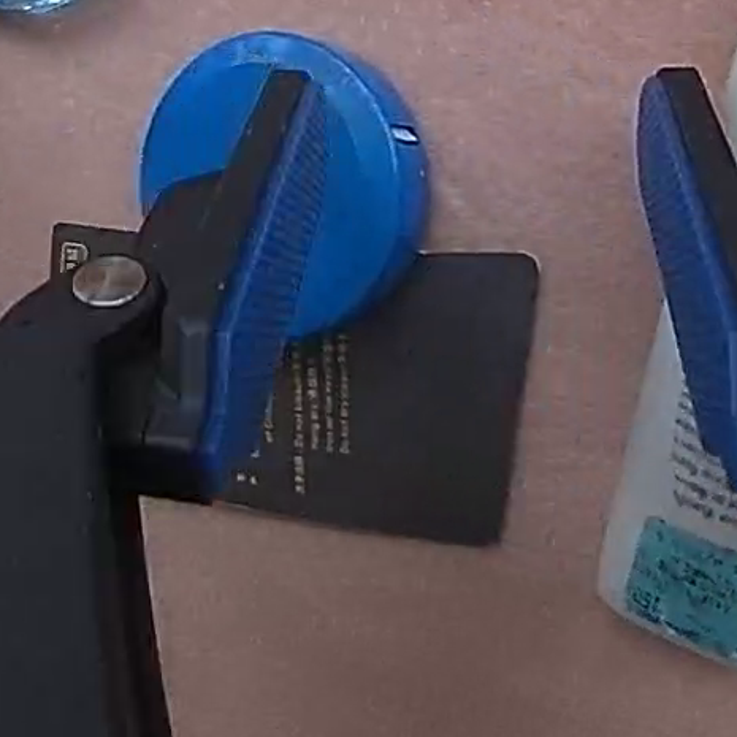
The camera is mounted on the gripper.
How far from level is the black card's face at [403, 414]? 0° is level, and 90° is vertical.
1 deg
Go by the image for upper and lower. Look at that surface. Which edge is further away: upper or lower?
Lower
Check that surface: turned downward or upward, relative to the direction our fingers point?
Up
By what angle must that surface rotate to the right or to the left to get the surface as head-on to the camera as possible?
Turn it right by 26 deg
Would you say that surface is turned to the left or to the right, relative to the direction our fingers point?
Left
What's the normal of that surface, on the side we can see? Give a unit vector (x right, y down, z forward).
(-0.46, 0.21, -0.86)
